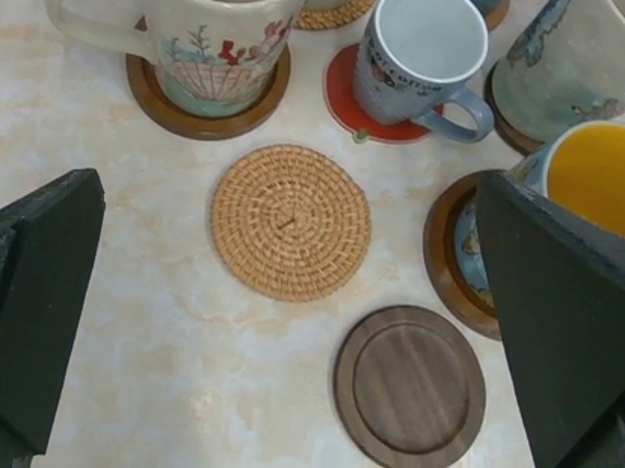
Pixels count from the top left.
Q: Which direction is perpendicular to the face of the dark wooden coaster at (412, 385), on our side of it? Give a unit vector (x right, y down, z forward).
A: [0.21, -0.26, -0.94]
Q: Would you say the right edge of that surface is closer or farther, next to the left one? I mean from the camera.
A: farther
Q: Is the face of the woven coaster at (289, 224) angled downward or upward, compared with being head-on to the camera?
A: upward
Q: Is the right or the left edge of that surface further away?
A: the right edge
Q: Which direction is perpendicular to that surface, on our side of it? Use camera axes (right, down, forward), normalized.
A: [0.22, -0.25, -0.94]
